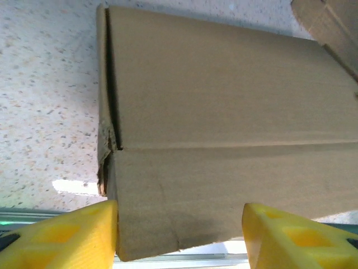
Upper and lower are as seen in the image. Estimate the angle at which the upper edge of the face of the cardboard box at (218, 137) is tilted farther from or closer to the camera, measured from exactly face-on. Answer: 35° farther
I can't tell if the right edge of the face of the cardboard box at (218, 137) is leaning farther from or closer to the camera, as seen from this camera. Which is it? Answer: Farther
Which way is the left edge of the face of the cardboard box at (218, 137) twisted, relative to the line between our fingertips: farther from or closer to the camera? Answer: Closer
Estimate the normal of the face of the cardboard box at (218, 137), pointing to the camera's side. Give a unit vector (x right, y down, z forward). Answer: (0.31, -0.52, -0.80)
